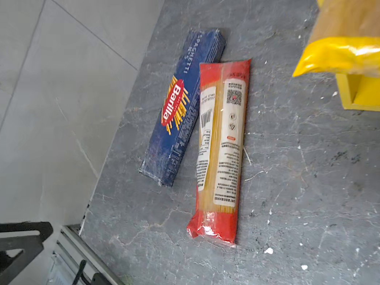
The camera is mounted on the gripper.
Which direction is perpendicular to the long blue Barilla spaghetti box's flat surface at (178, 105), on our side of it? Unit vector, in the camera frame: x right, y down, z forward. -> x=-0.47, y=-0.32, z=-0.82
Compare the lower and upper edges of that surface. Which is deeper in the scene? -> Upper
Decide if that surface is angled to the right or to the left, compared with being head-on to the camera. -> Left
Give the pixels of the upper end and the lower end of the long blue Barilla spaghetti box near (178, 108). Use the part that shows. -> (204, 20) and (156, 183)
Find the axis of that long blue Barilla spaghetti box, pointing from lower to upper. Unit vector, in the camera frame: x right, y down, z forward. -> x=0.32, y=-0.93, z=0.17
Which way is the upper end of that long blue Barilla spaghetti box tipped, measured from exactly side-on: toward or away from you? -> Away
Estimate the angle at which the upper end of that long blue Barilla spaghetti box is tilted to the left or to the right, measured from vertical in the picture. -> Right by 16°
